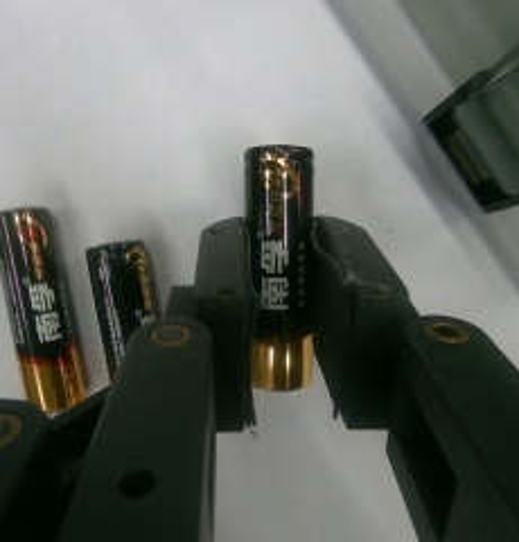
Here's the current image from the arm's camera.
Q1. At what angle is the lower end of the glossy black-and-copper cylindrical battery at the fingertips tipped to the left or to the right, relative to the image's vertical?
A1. 2 deg to the right

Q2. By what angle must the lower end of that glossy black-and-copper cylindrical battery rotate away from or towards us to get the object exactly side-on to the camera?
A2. Turn it 8 deg towards us

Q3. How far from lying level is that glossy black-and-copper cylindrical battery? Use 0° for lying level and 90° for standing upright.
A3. 5 deg

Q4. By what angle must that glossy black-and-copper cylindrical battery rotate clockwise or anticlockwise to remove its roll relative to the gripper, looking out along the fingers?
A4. Turn it 3 deg clockwise

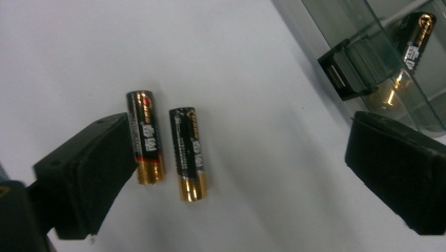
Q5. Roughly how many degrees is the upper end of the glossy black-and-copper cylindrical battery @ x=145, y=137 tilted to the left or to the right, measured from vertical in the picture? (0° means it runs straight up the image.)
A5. 10 deg to the left

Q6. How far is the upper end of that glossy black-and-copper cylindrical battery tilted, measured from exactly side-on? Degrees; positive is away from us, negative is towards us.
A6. 2

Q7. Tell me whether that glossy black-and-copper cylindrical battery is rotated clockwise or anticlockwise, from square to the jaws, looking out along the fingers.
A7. Anticlockwise

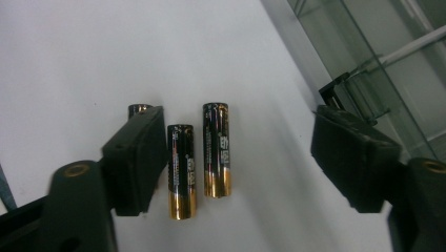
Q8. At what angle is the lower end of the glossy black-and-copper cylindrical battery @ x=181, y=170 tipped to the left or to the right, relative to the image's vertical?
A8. 1 deg to the right

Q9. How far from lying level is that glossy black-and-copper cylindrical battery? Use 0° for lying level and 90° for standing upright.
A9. 1 deg

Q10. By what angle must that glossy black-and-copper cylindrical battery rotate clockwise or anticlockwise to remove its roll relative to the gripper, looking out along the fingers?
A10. Turn it 3 deg clockwise

